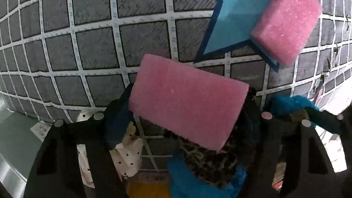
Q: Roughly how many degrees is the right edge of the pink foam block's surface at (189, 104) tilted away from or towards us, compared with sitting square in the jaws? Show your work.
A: Normal (right, down, forward): (-0.19, 0.04, -0.98)
Line between the fingertips: (1.00, 0.01, -0.03)
Result: 9° towards us
